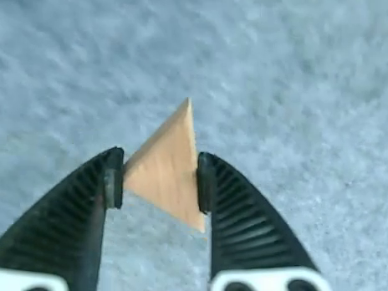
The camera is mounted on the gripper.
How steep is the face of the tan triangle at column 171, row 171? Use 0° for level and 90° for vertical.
7°

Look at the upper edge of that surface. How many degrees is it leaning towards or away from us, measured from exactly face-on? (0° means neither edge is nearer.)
25° towards

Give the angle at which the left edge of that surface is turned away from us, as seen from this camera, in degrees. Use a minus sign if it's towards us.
0

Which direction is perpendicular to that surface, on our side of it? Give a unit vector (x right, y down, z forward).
[0.06, 0.36, -0.93]

